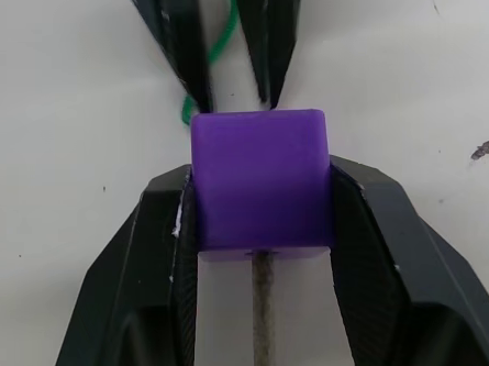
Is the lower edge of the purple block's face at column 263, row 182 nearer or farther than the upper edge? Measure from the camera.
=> Nearer.
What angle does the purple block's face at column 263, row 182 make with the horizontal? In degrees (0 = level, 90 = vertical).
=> 7 degrees.
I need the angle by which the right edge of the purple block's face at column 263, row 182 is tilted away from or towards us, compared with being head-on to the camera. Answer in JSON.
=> {"direction": "none", "degrees": 0}
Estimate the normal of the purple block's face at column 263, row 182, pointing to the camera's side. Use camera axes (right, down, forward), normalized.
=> [-0.04, -0.14, -0.99]
